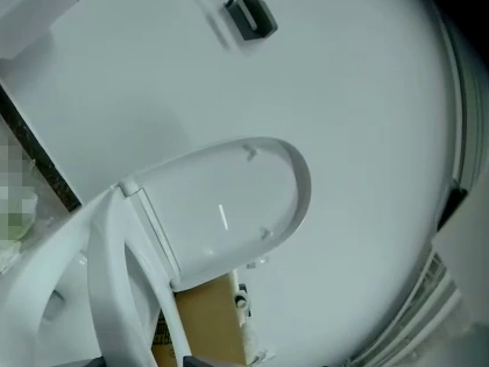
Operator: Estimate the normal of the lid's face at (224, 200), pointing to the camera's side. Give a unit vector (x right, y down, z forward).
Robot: x=0.45, y=0.14, z=-0.88
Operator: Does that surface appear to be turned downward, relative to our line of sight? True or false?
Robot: True
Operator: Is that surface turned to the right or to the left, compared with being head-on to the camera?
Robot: Right
